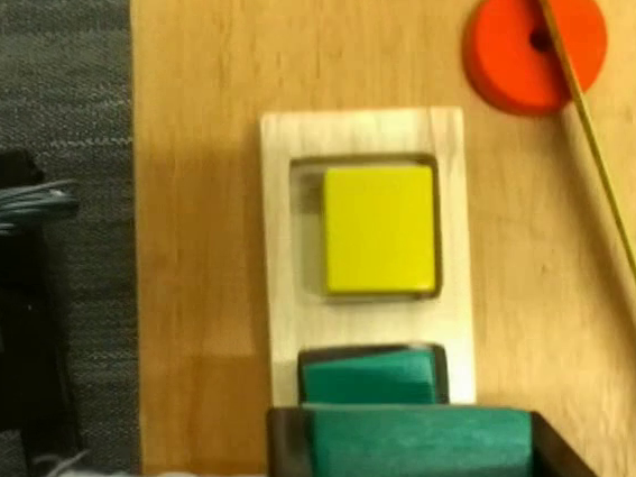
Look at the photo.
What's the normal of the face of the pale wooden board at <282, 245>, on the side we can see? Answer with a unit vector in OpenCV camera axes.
[0.07, -0.11, -0.99]
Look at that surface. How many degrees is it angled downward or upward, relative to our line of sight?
6° upward
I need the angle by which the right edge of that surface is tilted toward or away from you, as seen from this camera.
2° away from me
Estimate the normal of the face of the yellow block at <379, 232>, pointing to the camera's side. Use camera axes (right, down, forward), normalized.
[0.08, -0.15, -0.99]
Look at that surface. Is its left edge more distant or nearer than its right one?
Nearer
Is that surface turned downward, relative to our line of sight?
Nope
